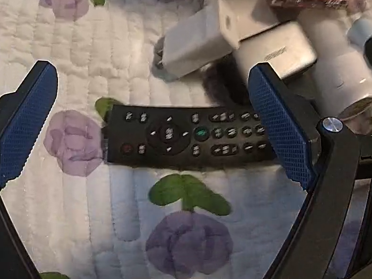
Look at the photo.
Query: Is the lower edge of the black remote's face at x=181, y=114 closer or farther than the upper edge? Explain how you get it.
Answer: Normal (right, down, forward): x=0.12, y=-0.21, z=-0.97
Result: closer
